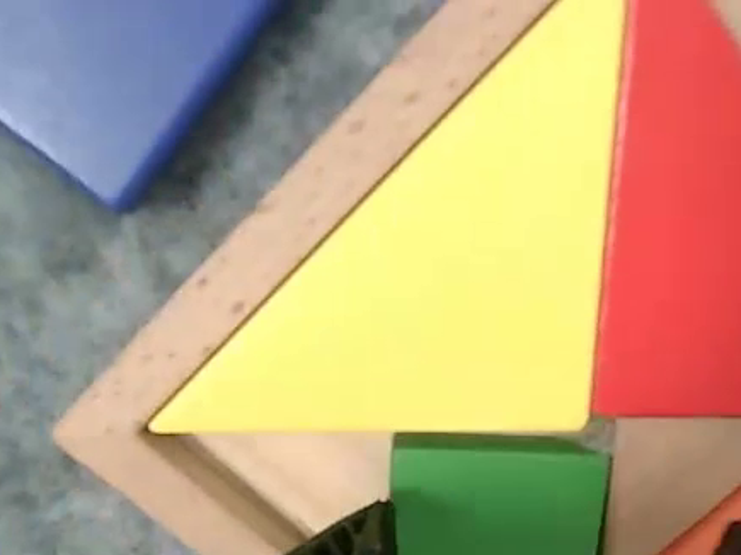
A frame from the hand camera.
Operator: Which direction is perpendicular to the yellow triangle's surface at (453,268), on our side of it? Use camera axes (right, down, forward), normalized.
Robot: (-0.04, 0.14, -0.99)
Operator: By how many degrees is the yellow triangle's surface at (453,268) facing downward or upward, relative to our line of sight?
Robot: Down by 8°.
